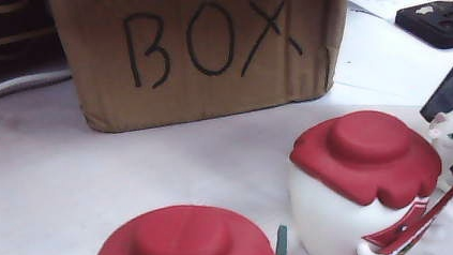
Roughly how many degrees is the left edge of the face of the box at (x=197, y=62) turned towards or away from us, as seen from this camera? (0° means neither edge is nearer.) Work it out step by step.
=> Normal (right, down, forward): x=0.27, y=0.45, z=-0.85
Result: towards by 14°
